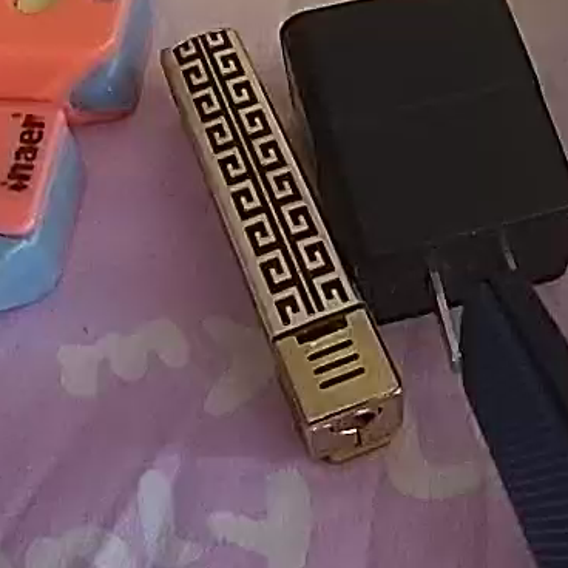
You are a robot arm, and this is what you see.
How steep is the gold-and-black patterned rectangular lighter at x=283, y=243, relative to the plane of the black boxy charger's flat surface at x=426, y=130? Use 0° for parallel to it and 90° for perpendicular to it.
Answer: 4 degrees
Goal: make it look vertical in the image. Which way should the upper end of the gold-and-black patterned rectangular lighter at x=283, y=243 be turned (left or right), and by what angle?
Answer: Turn it 23 degrees right
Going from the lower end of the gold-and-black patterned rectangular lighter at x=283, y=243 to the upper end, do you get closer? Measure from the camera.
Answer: No
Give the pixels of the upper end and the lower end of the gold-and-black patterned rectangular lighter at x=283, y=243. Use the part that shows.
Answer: x=193, y=33 and x=372, y=452
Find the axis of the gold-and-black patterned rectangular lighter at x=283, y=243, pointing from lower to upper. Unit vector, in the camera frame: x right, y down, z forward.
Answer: x=-0.34, y=-0.82, z=0.46
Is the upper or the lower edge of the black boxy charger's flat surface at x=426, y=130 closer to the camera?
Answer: Lower
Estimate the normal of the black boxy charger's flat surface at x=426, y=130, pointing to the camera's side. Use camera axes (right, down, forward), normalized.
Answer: x=-0.10, y=-0.39, z=-0.91
